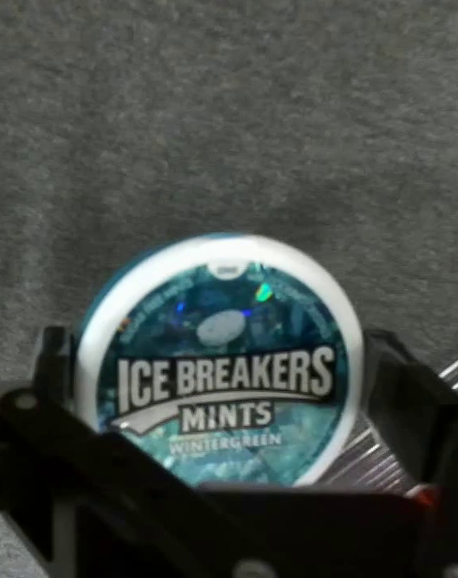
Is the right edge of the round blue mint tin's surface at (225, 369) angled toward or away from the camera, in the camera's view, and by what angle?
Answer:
18° away
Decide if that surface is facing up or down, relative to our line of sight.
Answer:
down
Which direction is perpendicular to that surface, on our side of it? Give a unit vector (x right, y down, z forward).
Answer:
(0.31, 0.16, -0.94)
